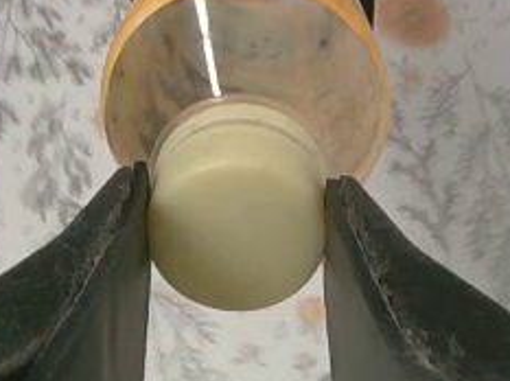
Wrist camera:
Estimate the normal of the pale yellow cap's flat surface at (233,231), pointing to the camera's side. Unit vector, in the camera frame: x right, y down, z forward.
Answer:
(0.04, 0.46, -0.89)
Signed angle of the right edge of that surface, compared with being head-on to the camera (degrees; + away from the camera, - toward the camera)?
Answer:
1
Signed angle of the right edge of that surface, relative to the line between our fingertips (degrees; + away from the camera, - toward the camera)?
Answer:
2
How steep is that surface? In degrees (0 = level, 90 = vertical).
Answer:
48°
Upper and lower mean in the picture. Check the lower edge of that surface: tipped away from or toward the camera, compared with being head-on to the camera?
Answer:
Away from the camera
